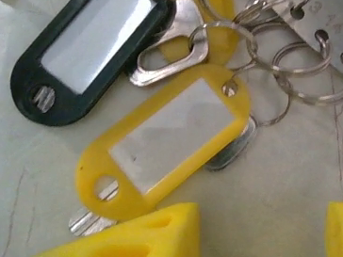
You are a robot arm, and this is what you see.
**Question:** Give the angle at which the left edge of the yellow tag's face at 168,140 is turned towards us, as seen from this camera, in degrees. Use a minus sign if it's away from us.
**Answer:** -5

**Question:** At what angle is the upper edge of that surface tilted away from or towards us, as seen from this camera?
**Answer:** away by 1°

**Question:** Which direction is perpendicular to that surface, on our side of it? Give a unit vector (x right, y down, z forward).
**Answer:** x=-0.08, y=-0.04, z=-1.00

